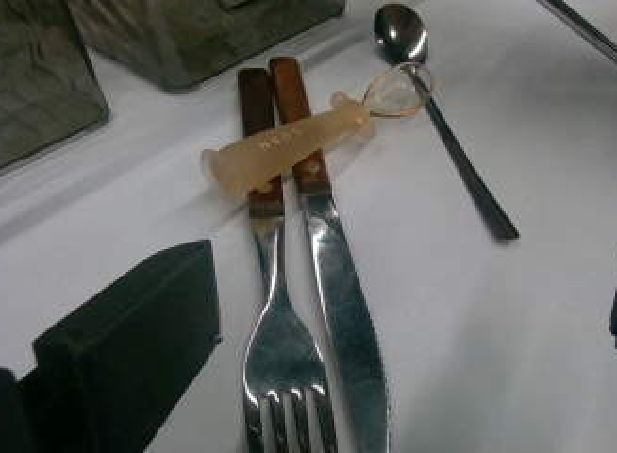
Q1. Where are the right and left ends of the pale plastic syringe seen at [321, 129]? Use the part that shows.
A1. [431, 75] and [210, 184]

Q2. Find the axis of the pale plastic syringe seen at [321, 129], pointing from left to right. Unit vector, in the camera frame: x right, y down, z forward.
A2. [0.60, -0.46, 0.65]

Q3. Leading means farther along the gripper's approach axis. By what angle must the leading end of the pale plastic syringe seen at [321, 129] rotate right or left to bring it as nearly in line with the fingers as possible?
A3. turn it left by 30 degrees

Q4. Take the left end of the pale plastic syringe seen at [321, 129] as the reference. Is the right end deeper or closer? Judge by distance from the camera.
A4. deeper

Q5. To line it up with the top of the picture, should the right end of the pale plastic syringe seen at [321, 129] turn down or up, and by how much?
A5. turn it down by 26 degrees

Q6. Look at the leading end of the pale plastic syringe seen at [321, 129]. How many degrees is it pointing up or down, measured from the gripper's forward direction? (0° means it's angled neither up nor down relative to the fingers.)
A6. up by 15 degrees

